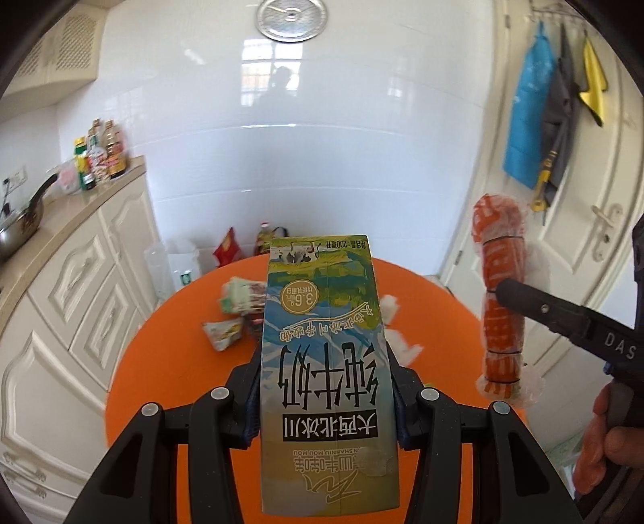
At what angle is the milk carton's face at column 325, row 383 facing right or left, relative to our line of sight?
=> 1° left
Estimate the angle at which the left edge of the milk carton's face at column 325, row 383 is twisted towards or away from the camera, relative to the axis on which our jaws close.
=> 3° away
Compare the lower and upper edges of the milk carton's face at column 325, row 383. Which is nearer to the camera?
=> lower
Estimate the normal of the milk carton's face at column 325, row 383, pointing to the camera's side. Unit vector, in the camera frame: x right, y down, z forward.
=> (-0.03, -0.61, -0.79)
